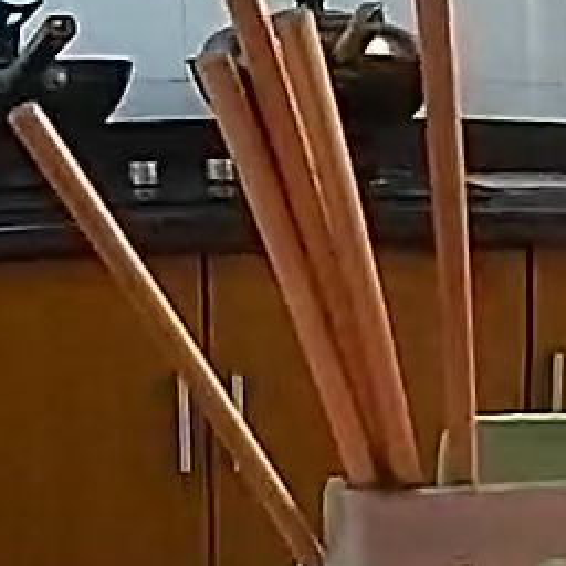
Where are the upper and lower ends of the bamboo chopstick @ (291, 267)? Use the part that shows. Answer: (210, 50) and (366, 487)
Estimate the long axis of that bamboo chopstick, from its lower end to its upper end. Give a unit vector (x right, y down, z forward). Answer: x=-0.28, y=-0.81, z=-0.52
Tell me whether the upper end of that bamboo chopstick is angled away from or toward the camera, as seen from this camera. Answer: Toward
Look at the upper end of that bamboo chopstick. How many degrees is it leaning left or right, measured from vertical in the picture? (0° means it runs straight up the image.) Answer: Left by 20 degrees
